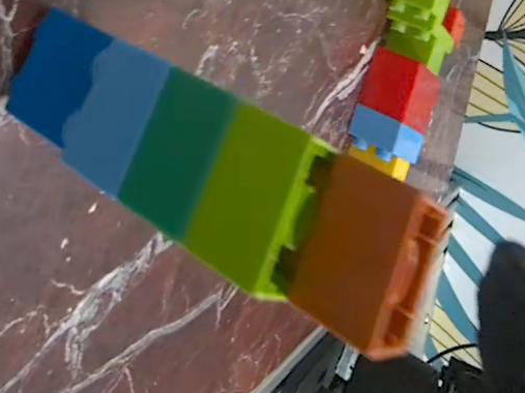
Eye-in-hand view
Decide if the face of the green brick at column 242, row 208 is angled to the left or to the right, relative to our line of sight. left
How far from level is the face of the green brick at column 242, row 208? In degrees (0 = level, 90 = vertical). 89°
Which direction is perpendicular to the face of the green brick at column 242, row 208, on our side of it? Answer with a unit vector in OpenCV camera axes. [-0.38, -0.02, -0.92]
